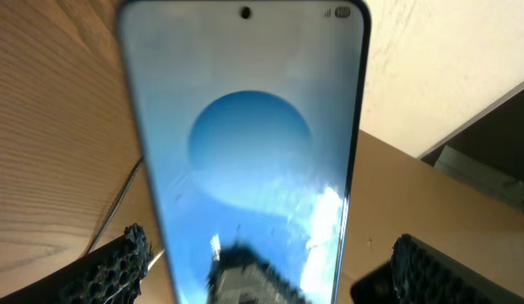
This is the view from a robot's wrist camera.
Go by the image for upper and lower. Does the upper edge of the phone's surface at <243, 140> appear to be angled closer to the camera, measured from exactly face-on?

Yes

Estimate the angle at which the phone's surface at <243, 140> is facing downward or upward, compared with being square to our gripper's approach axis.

1° up

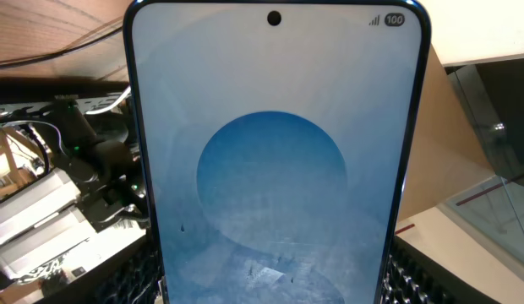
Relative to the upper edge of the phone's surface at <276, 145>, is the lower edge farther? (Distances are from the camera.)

Yes

